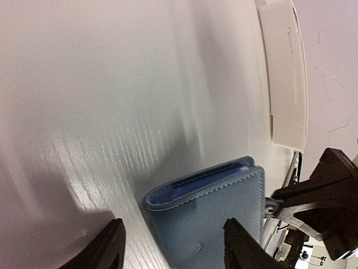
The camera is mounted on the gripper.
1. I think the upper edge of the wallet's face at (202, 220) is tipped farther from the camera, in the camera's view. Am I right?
no
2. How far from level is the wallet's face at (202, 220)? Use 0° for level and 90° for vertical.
34°
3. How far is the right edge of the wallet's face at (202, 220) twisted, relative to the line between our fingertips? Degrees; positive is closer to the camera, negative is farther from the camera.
-14
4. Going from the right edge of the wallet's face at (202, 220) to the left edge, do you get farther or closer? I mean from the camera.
closer
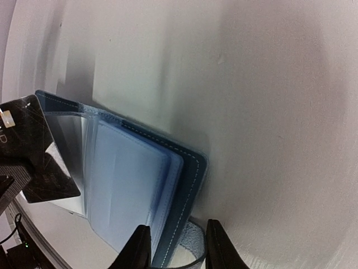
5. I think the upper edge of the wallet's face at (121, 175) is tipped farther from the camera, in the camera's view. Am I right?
no
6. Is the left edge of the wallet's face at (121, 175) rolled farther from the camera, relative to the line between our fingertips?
yes
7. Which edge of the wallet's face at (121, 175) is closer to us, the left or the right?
the right edge
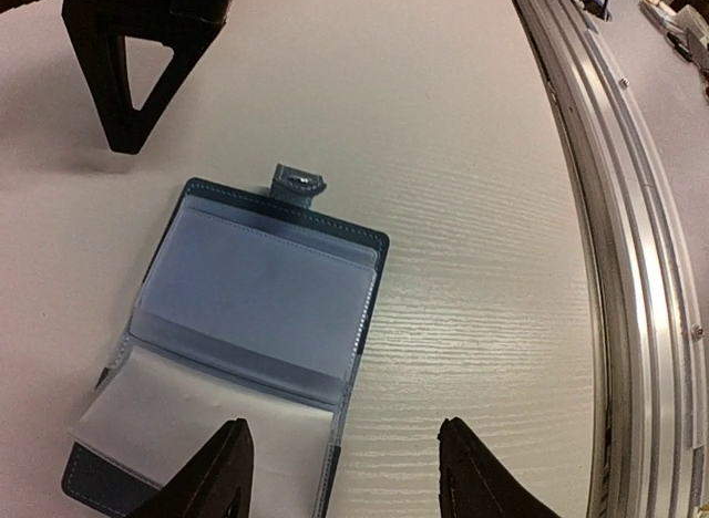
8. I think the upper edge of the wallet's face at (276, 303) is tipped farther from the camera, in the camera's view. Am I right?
yes
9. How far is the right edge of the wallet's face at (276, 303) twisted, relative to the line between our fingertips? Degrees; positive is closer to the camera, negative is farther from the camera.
-10
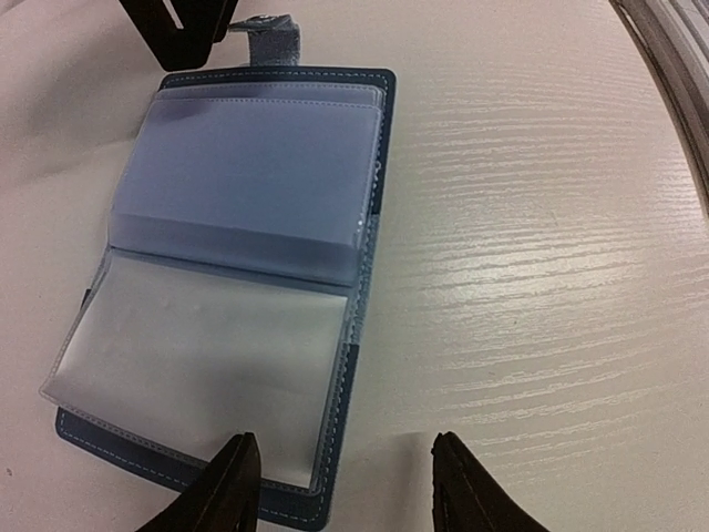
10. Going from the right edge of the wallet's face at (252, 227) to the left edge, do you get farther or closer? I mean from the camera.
farther
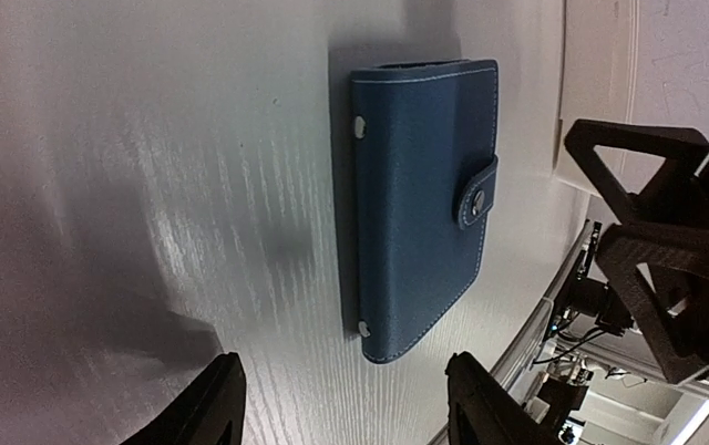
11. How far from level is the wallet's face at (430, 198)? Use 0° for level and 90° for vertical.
3°
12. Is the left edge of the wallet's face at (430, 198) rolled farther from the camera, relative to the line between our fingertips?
no
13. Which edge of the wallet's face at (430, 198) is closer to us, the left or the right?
the left edge
